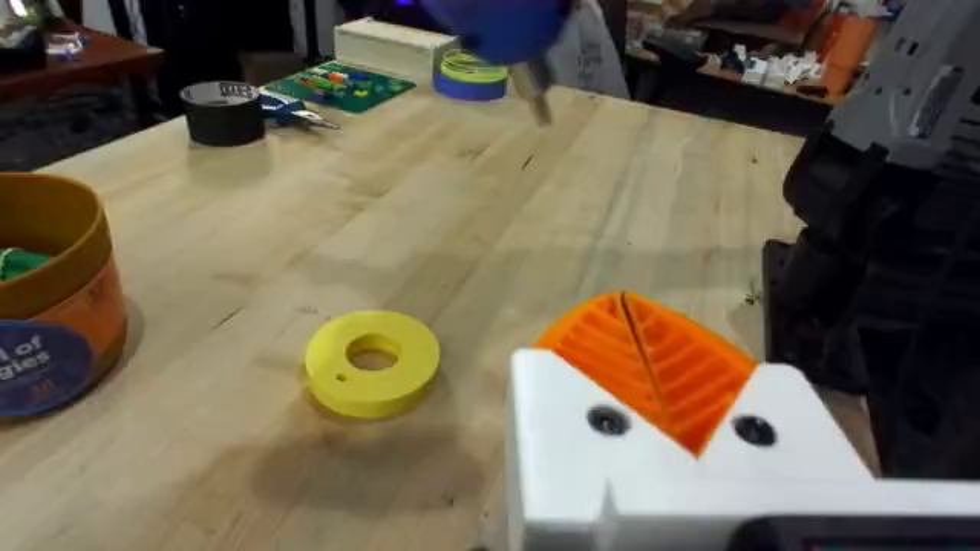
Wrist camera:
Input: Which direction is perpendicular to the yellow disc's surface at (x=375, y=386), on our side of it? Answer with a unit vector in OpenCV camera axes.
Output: [0.10, -0.80, -0.59]
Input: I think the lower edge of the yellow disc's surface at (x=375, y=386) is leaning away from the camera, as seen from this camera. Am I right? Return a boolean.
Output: False
